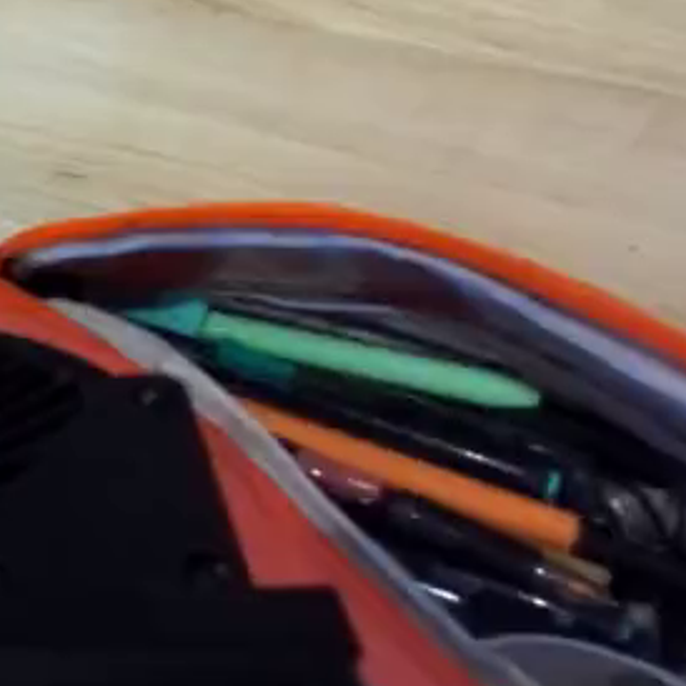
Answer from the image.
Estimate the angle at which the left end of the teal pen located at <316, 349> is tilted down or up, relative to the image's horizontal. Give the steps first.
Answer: Ends: left <127, 304>; right <539, 402>
Result: up by 13°
